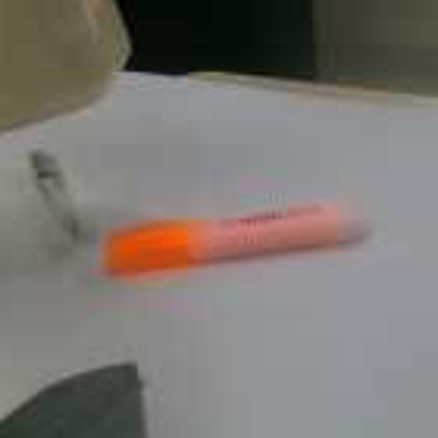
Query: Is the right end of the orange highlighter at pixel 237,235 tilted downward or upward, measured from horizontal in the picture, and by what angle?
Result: up by 8 degrees
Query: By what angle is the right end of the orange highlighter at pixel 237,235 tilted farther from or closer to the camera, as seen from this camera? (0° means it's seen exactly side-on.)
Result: closer by 6 degrees
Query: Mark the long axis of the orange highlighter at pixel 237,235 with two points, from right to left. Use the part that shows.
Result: 363,218 and 102,254
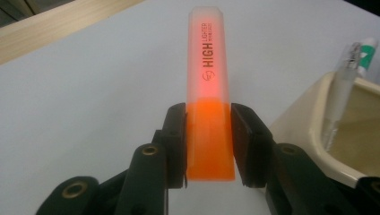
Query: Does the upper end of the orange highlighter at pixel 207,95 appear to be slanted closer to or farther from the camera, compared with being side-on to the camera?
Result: farther
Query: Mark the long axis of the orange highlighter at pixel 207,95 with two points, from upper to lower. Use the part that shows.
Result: 204,6 and 210,180
